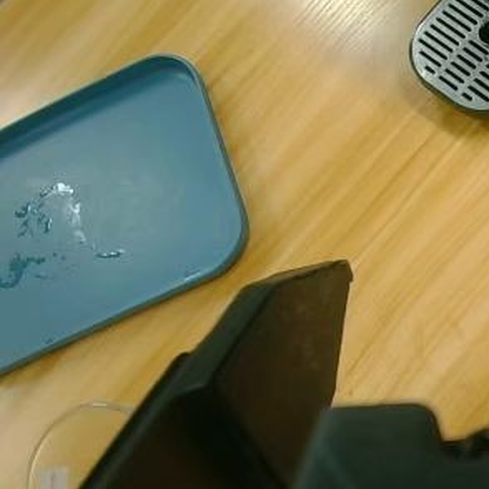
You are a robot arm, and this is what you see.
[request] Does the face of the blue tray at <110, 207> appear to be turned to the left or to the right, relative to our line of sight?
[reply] left
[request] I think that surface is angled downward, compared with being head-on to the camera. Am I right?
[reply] no
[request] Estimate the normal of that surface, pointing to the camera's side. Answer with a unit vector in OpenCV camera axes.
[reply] x=-0.55, y=-0.25, z=-0.80
